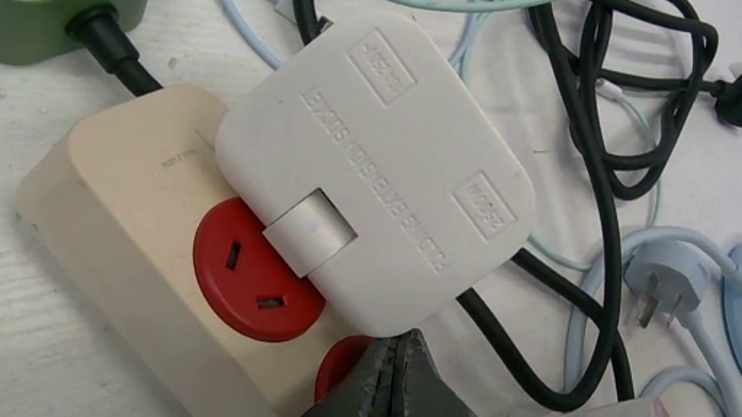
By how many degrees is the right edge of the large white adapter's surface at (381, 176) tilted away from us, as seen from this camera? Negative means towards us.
-5
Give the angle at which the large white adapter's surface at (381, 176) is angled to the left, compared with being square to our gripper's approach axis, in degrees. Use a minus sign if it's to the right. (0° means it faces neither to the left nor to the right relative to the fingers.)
1
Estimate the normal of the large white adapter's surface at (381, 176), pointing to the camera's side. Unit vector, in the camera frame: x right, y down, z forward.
x=-0.11, y=0.10, z=-0.99
